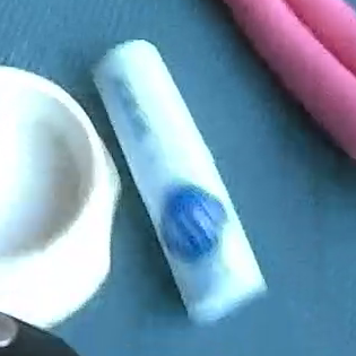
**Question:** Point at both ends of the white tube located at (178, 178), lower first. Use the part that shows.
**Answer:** (231, 314) and (117, 44)

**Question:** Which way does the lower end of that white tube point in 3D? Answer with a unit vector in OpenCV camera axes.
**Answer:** (0.40, 0.87, -0.29)

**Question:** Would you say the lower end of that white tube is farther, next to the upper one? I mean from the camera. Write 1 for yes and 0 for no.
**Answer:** 0

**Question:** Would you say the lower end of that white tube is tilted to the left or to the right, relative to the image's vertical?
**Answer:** to the right

